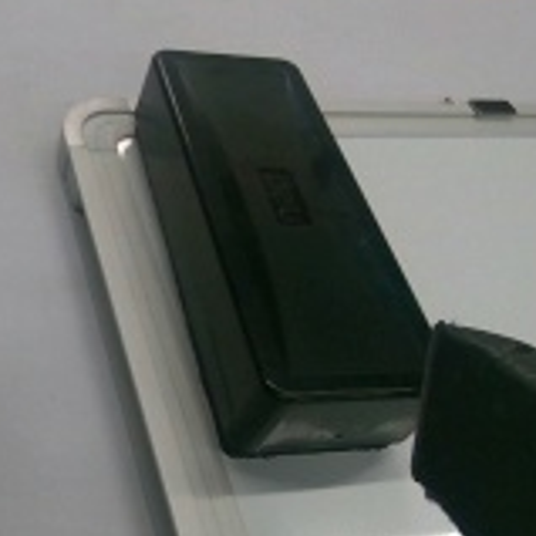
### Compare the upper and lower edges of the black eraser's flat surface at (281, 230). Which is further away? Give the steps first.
Normal (right, down, forward): [0.33, -0.65, -0.68]
Result: The upper edge

